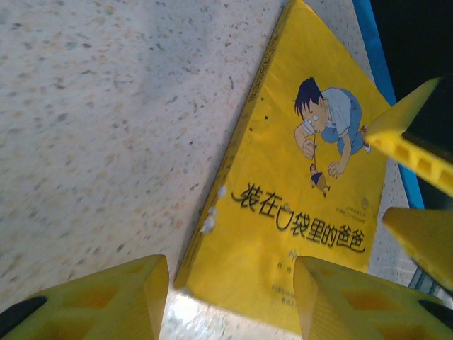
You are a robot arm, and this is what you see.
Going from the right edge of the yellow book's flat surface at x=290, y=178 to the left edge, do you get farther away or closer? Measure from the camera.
Closer.
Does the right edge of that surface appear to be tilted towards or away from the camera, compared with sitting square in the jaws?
Away.
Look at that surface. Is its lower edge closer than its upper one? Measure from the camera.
Yes.
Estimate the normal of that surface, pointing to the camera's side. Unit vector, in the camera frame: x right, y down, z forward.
[0.57, -0.12, -0.81]
